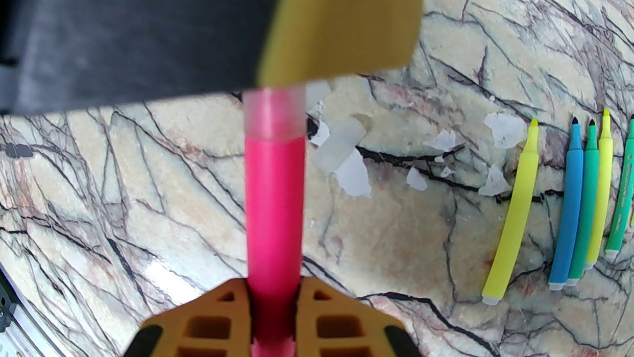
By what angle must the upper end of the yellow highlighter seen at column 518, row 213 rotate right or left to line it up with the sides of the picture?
turn it 14° left
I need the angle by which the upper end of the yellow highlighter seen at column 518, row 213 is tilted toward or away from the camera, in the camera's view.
7° away from the camera
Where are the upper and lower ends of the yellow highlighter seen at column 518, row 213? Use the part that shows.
column 534, row 119 and column 488, row 304
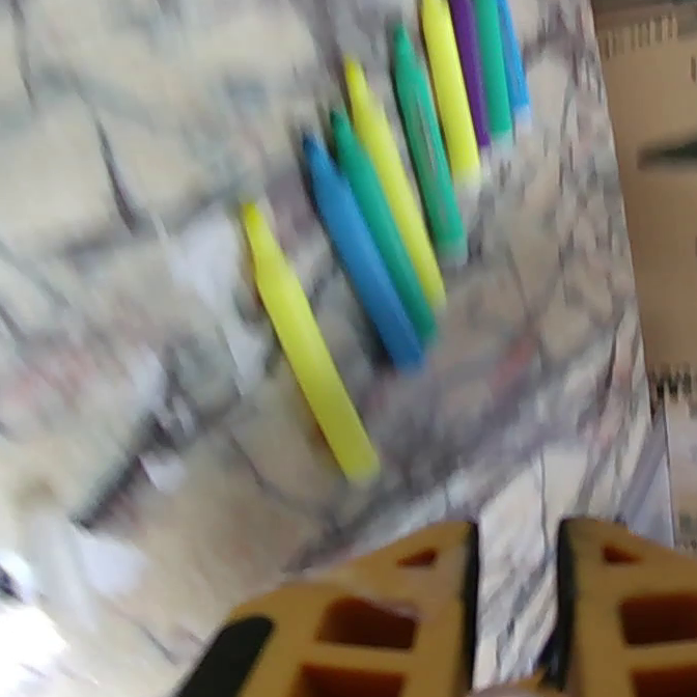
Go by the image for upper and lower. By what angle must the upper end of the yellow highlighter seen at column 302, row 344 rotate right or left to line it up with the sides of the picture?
turn it 24° right
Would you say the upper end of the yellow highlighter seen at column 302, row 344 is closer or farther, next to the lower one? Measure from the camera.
closer
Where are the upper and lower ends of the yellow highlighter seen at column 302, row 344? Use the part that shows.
column 246, row 204 and column 367, row 480
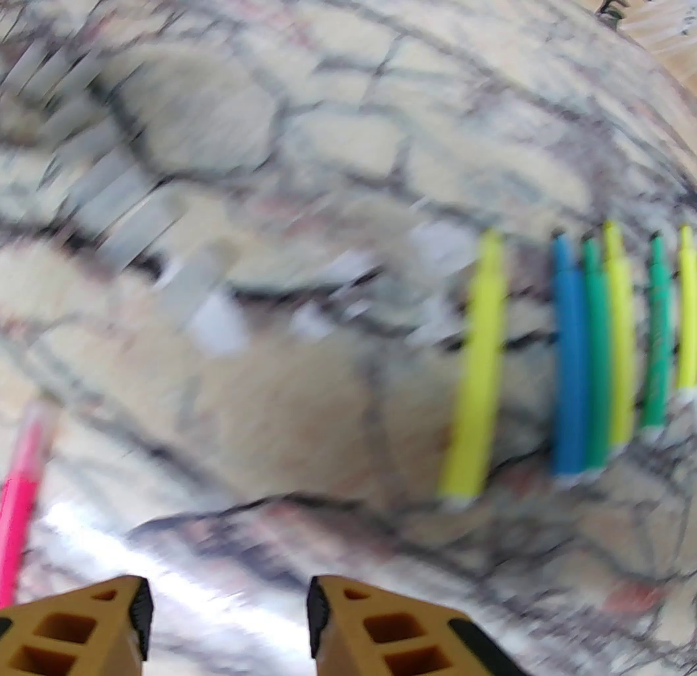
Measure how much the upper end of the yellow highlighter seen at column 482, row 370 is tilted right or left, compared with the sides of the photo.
6° right
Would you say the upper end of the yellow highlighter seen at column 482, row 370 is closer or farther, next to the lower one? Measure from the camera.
farther
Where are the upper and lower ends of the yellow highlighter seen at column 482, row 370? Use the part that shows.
column 487, row 230 and column 458, row 507
